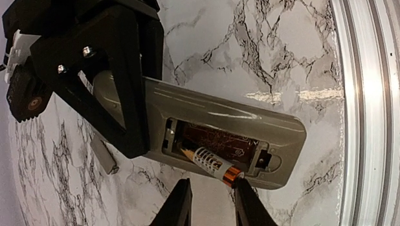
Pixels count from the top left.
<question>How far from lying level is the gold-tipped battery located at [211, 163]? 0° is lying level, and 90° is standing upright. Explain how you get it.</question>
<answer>Ends: right [242, 179]; left [181, 145]
Axis, left to right (right, down, forward): x=0.75, y=0.35, z=-0.56
Up: x=-0.39, y=0.04, z=-0.92
Result: 14 degrees</answer>
